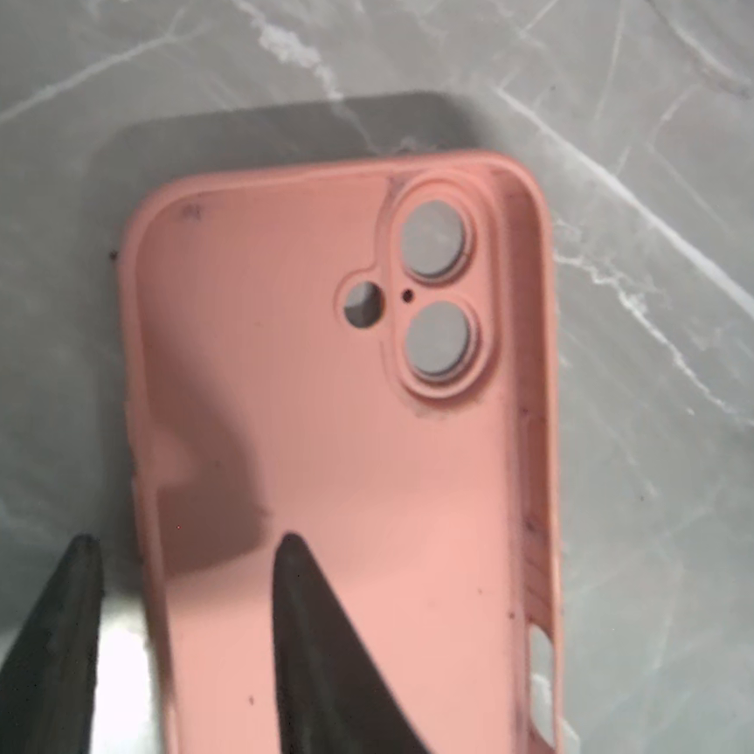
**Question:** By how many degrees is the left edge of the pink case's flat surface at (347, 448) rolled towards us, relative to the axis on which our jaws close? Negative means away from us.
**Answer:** 12

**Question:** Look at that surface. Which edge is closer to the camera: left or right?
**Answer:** left

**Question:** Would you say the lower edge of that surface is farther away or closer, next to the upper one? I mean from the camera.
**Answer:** farther away

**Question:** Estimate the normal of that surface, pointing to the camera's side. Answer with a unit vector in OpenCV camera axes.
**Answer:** (0.50, 0.29, -0.82)

